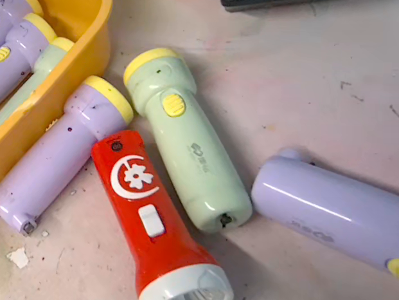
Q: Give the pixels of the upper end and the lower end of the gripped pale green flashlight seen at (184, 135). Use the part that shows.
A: (144, 52) and (227, 228)
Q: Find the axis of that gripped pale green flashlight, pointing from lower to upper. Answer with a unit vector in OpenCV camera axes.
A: (-0.37, -0.83, 0.41)
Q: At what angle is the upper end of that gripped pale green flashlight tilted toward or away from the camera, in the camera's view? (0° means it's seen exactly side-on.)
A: 27 deg away
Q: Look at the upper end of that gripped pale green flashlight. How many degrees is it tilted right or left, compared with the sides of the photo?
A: 25 deg left
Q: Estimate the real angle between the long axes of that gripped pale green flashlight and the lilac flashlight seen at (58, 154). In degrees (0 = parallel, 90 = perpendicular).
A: 56 deg
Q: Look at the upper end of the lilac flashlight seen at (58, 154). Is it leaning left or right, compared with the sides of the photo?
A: right
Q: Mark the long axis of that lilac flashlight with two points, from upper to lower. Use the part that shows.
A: (112, 85) and (4, 222)
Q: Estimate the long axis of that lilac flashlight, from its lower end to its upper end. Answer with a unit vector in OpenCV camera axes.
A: (0.56, -0.77, 0.31)
